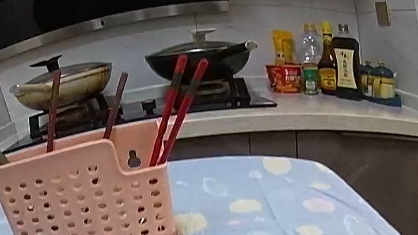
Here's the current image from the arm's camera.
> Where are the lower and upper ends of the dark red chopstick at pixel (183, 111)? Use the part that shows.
(160, 165) and (205, 58)
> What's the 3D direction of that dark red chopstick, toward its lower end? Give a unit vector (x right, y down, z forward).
[-0.40, 0.91, 0.12]
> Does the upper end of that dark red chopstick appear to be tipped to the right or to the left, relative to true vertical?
right
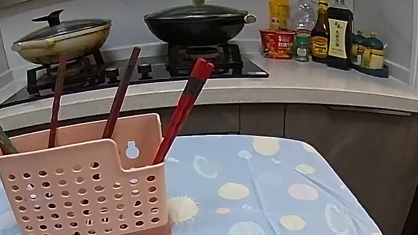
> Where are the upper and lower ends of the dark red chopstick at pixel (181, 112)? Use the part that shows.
(207, 60) and (156, 165)
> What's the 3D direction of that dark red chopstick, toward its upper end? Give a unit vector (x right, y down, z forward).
[0.45, -0.88, -0.18]
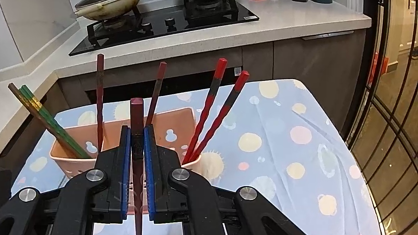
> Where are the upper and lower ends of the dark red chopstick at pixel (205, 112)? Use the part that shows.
(223, 58) and (183, 164)
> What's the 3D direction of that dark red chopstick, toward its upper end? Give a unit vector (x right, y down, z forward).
[0.33, -0.83, -0.46]
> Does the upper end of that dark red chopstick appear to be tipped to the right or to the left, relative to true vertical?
right
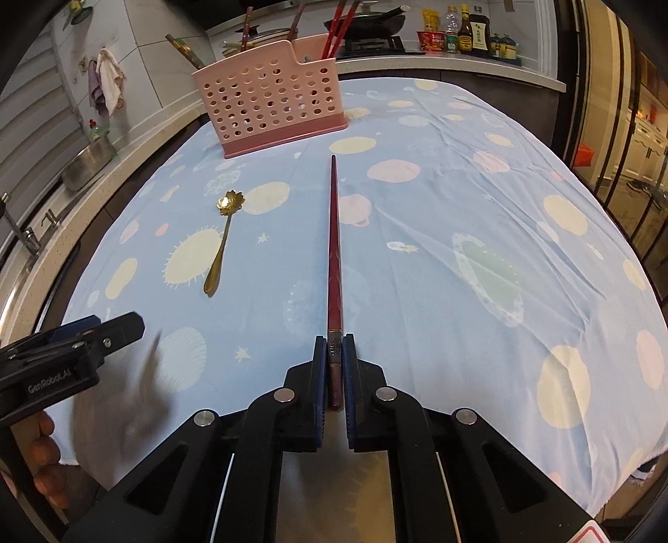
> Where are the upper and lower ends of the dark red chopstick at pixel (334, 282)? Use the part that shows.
(333, 155) and (335, 410)
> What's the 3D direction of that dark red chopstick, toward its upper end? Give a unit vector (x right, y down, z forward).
[0.00, -0.76, 0.65]
